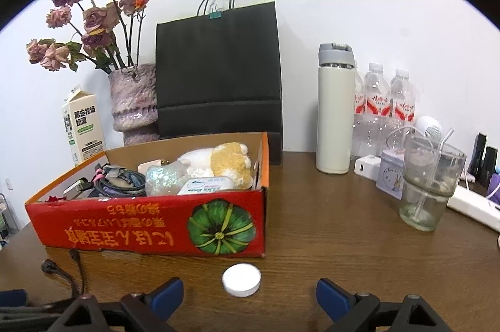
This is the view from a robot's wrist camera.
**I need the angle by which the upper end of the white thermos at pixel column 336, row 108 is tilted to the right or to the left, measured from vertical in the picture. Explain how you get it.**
Ends: upper column 337, row 43; lower column 330, row 174
Result: 3 deg right

